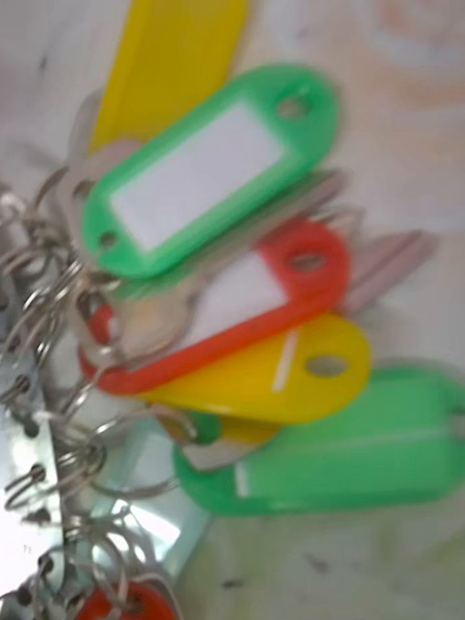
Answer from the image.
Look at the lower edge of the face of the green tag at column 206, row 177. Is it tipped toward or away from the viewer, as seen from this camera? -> Toward.
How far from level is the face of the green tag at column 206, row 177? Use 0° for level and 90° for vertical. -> 10°.
